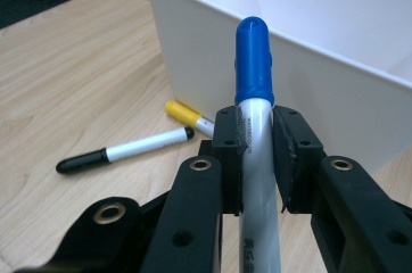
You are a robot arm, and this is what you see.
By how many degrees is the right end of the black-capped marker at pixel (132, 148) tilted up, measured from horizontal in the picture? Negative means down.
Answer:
16
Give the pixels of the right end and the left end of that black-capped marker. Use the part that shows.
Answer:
(193, 131) and (56, 170)
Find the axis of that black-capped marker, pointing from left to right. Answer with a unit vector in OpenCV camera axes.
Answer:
(0.94, -0.28, 0.17)
